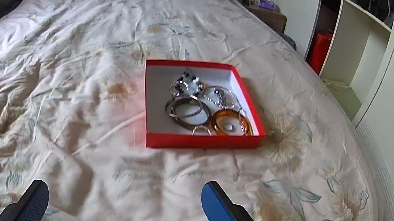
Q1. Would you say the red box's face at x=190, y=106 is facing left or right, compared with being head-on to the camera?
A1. right

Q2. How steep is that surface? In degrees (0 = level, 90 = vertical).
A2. 4°

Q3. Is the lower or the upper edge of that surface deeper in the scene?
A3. upper

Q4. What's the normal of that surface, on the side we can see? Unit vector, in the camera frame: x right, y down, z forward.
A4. [0.22, -0.70, -0.68]

